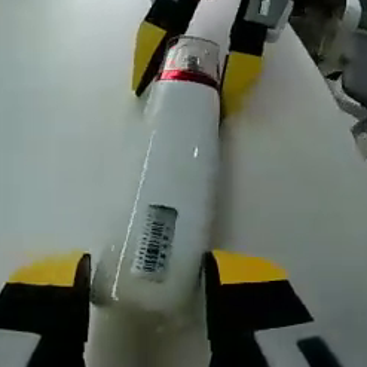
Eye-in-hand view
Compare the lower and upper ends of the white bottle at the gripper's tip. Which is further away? Upper.
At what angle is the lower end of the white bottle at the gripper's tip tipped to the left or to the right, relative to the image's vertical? Left by 9°.
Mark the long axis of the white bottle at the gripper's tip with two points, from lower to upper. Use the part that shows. (151, 314) and (196, 38)
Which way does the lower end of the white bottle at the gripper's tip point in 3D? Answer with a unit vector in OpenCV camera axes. (-0.11, 0.81, -0.58)
